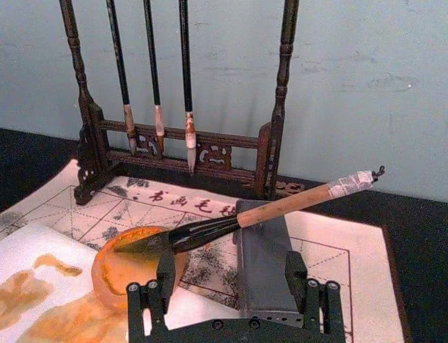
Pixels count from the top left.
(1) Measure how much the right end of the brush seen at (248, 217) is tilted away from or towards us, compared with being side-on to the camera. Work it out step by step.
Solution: Ends: right (386, 173); left (115, 258)
Axis, left to right (right, down, forward): [0.89, -0.34, -0.31]
Result: 21 degrees towards
